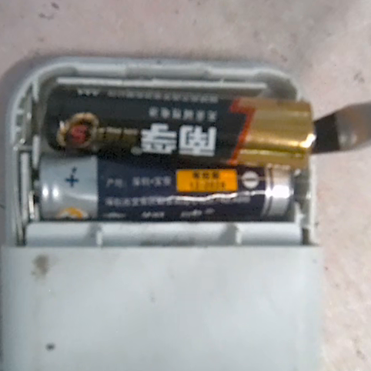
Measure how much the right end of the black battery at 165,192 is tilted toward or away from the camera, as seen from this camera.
Away by 6°
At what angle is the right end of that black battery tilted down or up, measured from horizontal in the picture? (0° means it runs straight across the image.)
Down by 4°
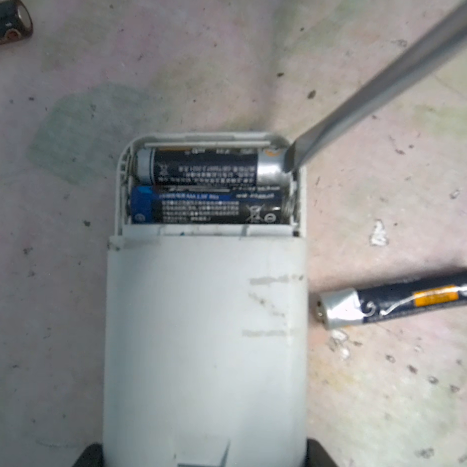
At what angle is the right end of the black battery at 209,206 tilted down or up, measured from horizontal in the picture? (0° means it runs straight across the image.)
Down by 1°
